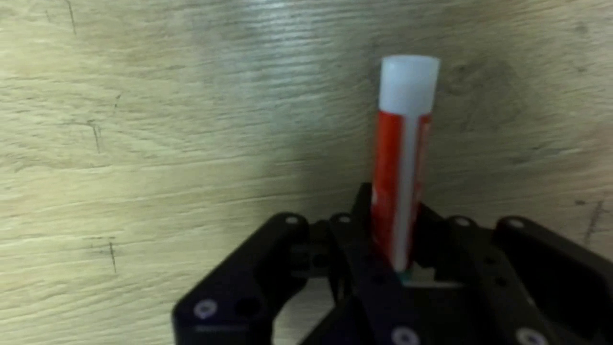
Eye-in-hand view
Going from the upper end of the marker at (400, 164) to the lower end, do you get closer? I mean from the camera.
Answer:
No
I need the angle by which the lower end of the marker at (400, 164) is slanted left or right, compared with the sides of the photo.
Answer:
Left by 7°
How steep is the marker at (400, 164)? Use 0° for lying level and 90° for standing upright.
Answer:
5°
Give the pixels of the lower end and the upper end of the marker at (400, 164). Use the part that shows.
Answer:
(386, 270) and (413, 55)
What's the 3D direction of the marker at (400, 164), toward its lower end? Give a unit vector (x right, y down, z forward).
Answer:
x=-0.05, y=0.96, z=0.26
